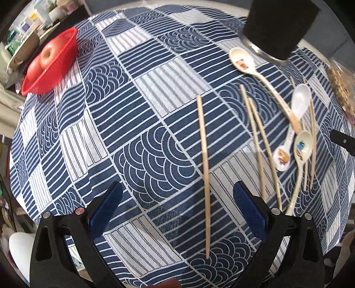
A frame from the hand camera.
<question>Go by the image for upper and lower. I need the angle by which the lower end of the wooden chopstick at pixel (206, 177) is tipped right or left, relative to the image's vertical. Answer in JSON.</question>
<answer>{"direction": "right", "degrees": 3}</answer>
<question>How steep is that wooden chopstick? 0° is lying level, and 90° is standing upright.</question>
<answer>0 degrees.</answer>
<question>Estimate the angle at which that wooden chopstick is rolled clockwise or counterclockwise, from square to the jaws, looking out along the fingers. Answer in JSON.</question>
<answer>{"direction": "counterclockwise", "degrees": 4}</answer>
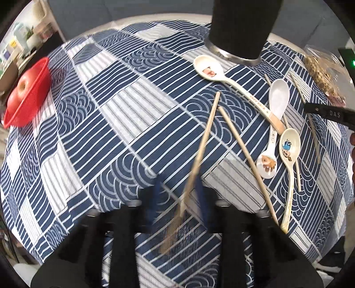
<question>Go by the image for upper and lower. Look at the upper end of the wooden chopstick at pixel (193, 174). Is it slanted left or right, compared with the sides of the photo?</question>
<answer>Right.</answer>
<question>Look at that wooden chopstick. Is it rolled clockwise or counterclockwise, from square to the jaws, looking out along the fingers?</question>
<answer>Clockwise.</answer>
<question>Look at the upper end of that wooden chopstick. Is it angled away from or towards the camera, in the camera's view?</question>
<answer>Away.</answer>
